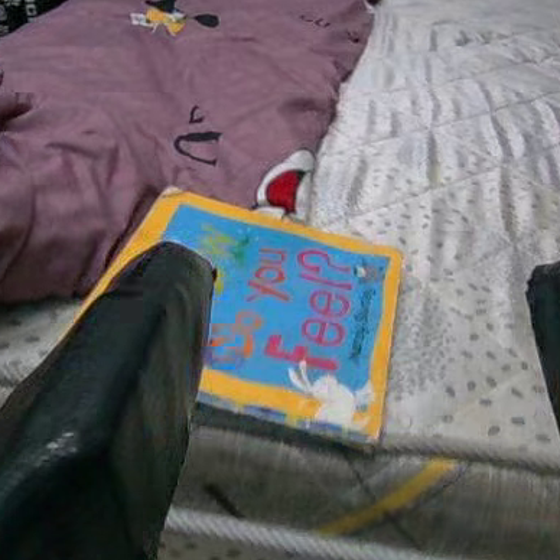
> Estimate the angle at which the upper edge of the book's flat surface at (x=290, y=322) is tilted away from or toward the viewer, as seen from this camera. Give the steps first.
Normal (right, down, forward): [0.12, -0.71, -0.69]
Result: Away from the viewer by 42 deg.
